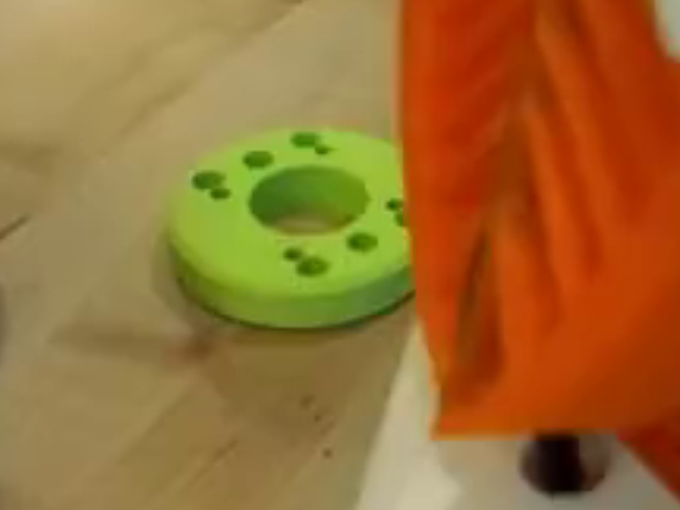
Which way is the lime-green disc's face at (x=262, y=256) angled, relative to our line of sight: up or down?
Up
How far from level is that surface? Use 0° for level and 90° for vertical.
1 degree
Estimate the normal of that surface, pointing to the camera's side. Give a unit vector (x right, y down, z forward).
[-0.06, -0.75, -0.66]
